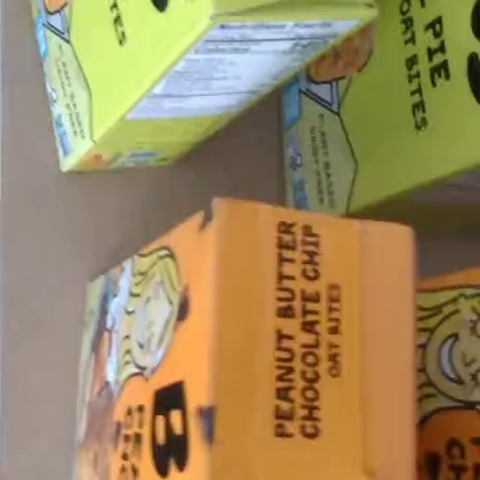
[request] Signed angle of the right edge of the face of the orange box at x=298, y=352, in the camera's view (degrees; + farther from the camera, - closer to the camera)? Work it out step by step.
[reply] Normal (right, down, forward): x=0.35, y=-0.21, z=-0.91
Result: 24
